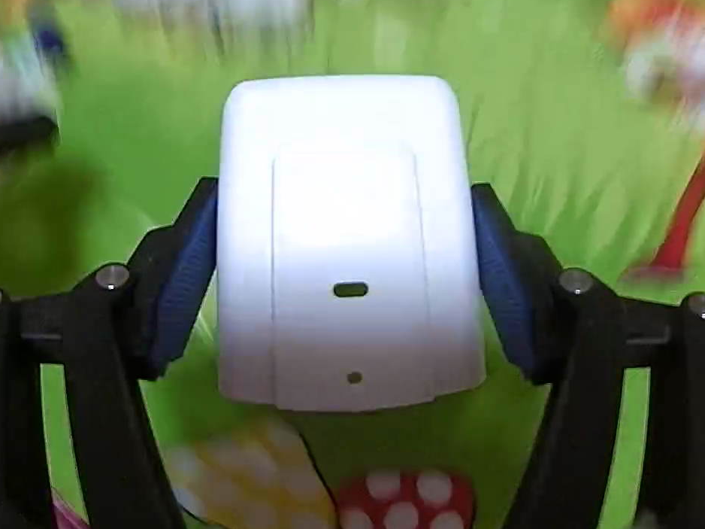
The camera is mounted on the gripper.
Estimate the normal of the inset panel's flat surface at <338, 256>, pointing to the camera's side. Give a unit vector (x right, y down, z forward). x=0.02, y=-0.09, z=-1.00
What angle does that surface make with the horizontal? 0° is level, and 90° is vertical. 18 degrees
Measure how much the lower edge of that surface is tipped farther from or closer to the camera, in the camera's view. 6 degrees closer to the camera
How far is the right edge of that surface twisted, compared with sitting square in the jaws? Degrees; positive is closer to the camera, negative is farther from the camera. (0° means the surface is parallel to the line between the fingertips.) 0
